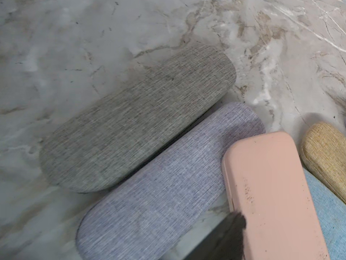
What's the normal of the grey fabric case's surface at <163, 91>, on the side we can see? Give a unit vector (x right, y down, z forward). x=0.08, y=-0.25, z=-0.97
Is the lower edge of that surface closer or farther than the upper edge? Closer.
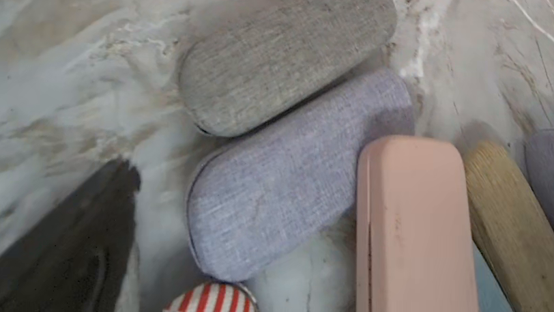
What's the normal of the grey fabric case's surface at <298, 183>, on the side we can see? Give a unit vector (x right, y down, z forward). x=0.51, y=0.19, z=-0.84
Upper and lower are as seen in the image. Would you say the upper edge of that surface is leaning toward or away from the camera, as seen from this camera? Toward.
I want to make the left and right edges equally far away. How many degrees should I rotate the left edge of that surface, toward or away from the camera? Turn it away from the camera by 34°.
